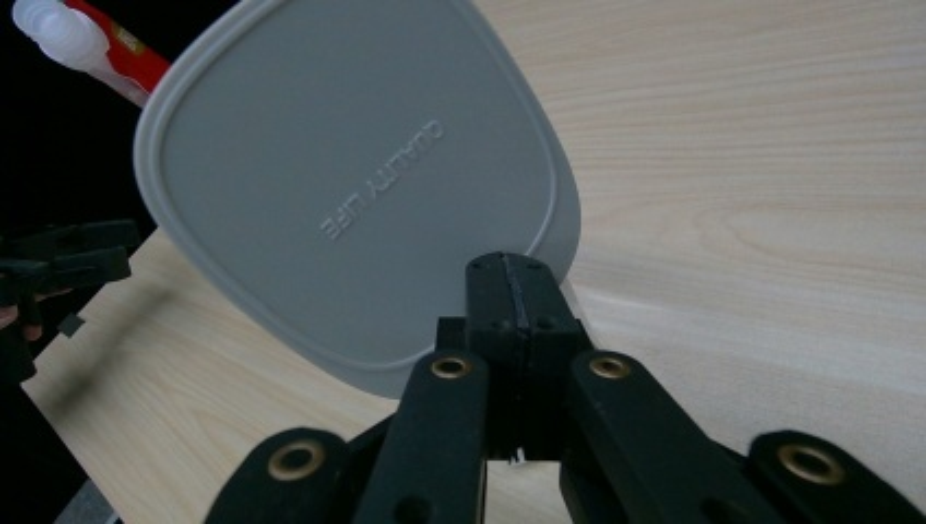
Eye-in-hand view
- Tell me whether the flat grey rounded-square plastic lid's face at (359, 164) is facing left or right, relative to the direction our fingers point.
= right
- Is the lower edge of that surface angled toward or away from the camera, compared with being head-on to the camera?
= away
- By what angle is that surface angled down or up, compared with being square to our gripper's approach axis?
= 2° down
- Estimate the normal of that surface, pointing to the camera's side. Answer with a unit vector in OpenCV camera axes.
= x=0.28, y=0.34, z=-0.90
